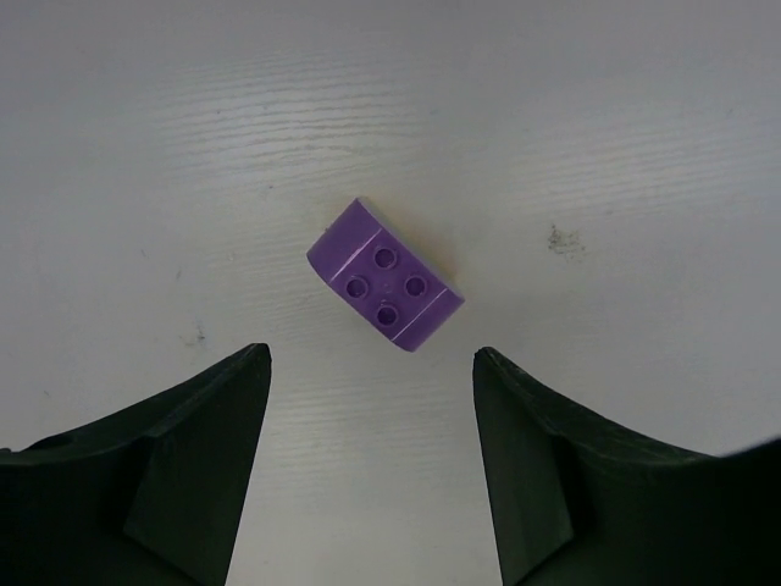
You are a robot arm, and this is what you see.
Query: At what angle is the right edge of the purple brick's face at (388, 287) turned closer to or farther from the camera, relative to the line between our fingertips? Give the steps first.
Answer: Normal (right, down, forward): x=0.02, y=0.21, z=-0.98
Line between the fingertips: x=1.00, y=0.00, z=0.01
Result: 1 degree farther.
